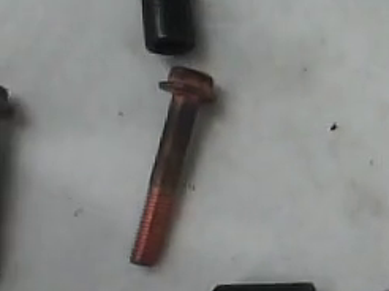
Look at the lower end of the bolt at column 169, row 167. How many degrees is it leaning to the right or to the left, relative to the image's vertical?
Left by 14°.
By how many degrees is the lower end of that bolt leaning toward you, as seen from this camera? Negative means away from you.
2
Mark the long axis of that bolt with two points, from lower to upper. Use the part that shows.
column 144, row 266 and column 193, row 70
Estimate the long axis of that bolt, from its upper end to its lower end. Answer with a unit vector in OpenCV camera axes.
(-0.23, 0.97, -0.07)
